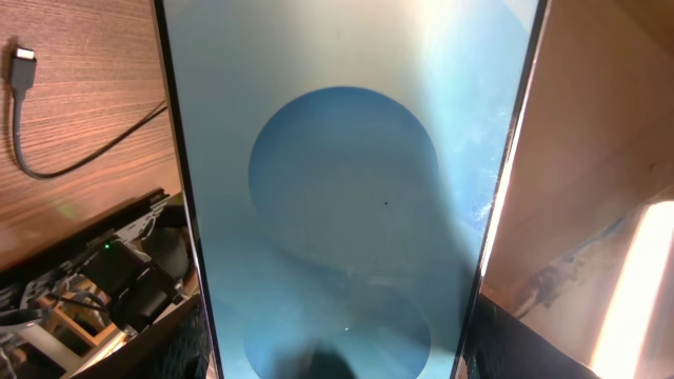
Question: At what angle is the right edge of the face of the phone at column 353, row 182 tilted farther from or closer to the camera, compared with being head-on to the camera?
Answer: farther from the camera by 3 deg

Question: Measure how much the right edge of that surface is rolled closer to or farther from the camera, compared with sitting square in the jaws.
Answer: 0 deg

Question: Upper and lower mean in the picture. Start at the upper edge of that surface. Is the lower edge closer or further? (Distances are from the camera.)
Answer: further

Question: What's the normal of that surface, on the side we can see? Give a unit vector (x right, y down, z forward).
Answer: [0.00, 0.37, -0.93]

